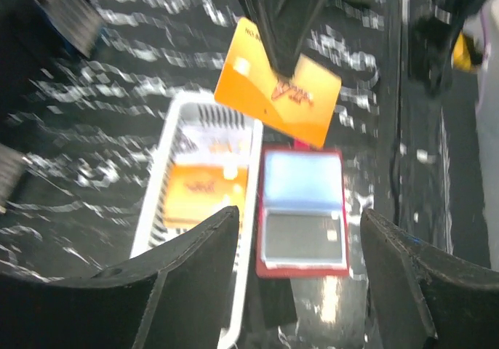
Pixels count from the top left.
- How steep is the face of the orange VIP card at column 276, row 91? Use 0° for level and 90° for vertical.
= 36 deg
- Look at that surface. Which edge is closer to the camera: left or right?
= left
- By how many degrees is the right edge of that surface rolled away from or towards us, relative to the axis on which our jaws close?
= 31 deg away
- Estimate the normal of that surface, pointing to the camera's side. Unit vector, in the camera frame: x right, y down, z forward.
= (0.36, 0.07, -0.93)
